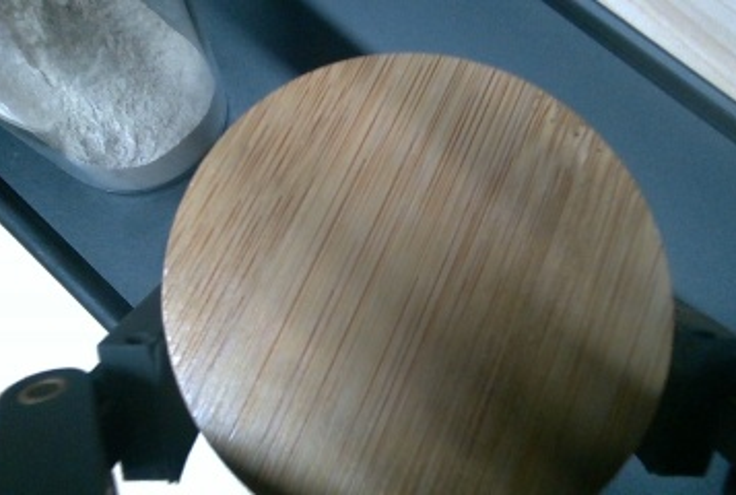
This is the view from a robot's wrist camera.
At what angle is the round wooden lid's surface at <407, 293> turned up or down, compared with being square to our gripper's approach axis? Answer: Up by 29 deg.
